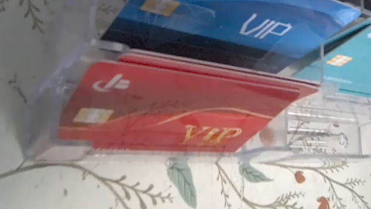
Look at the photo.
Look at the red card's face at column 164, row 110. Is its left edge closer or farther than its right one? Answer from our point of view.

closer

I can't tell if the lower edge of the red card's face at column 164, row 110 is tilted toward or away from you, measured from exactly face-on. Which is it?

away

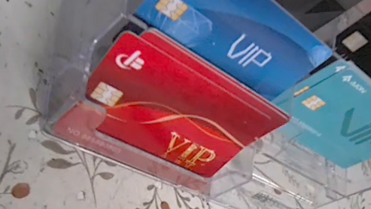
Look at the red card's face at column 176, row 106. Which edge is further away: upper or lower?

lower

